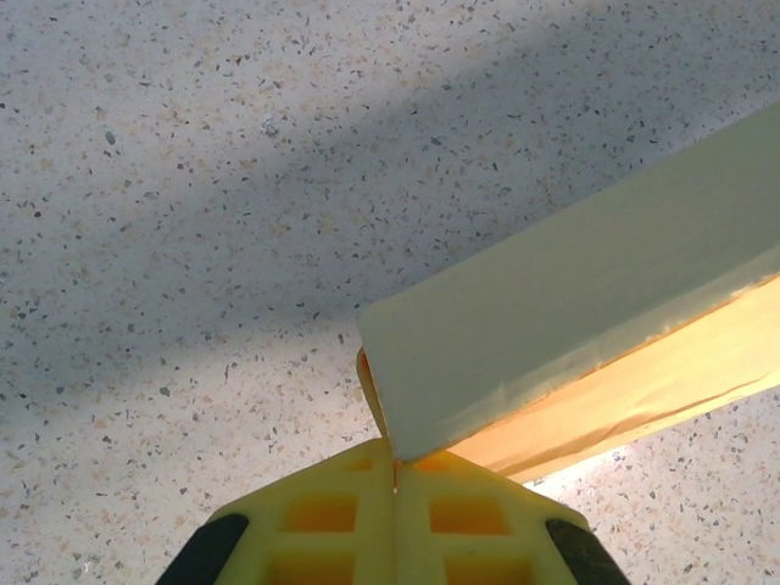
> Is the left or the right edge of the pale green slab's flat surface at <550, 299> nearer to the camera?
Right.
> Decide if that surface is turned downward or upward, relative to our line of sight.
Up.
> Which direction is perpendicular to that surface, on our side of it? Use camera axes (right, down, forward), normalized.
(-0.34, -0.67, -0.66)
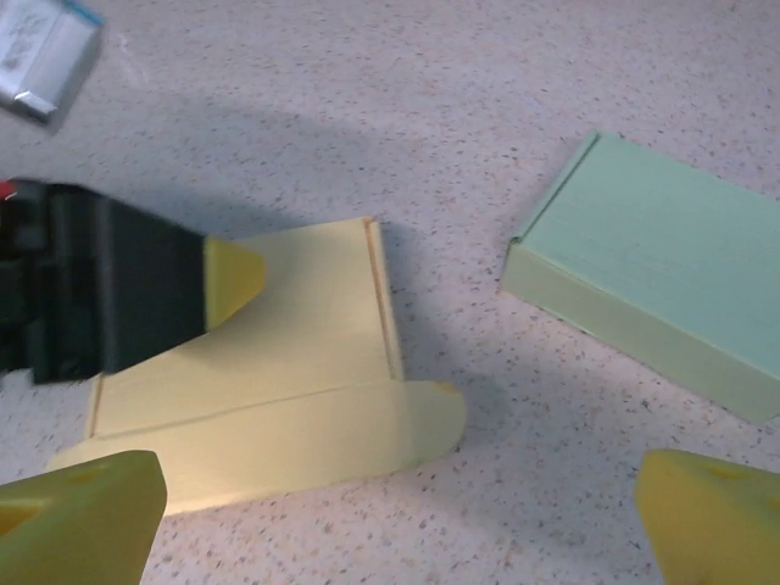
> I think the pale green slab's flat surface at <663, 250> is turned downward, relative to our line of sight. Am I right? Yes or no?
No.
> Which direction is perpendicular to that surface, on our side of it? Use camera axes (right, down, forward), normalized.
(-0.10, -0.50, -0.86)
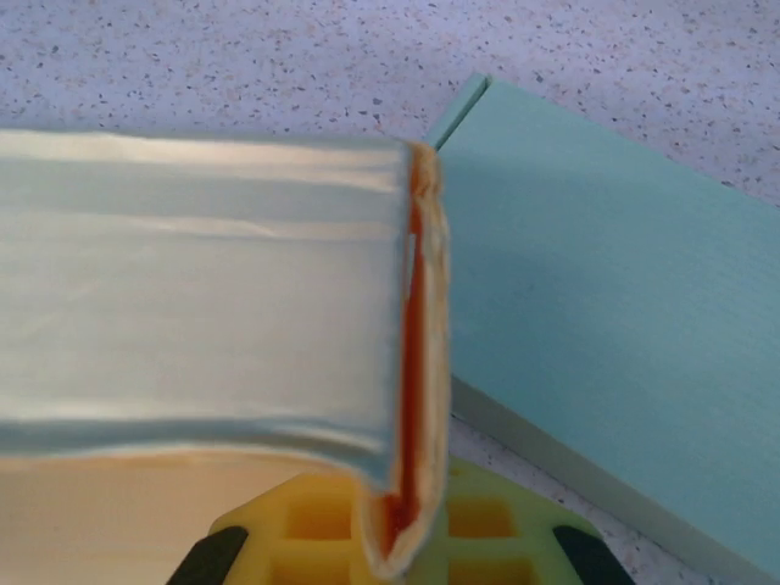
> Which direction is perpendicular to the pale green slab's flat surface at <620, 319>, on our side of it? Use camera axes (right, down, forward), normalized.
(-0.05, -0.38, -0.92)
